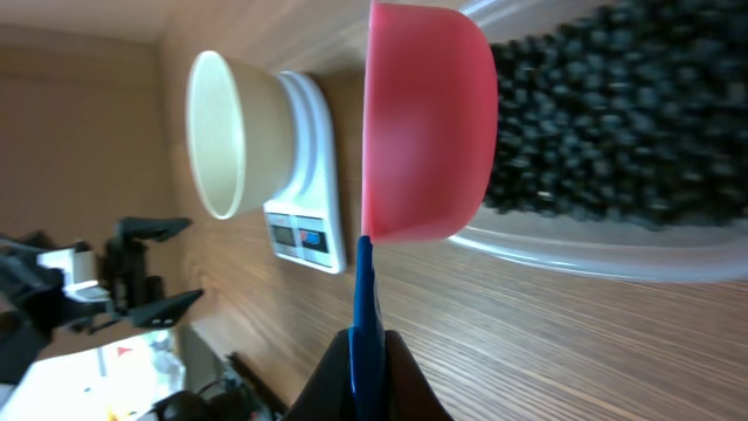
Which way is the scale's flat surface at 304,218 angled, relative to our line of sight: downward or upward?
downward

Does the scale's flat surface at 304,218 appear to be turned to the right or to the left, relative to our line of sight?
to the left

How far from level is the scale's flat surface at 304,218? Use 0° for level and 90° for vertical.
5°

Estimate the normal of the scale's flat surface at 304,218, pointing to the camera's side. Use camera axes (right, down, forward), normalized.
x=-0.76, y=0.22, z=-0.61

